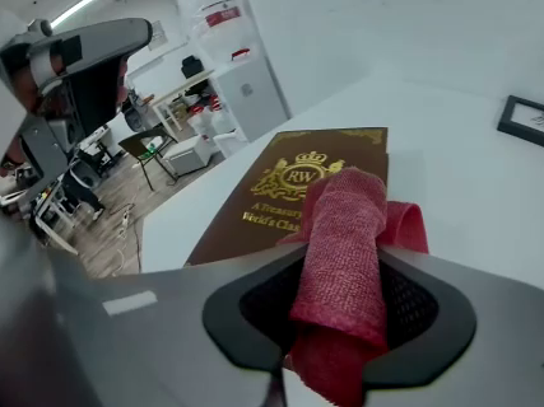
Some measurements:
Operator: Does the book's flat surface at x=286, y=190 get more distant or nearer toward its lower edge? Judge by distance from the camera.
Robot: nearer
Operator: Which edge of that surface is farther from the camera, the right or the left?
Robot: the left edge
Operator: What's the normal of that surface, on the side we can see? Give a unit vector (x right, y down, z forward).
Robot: [-0.45, -0.59, -0.67]
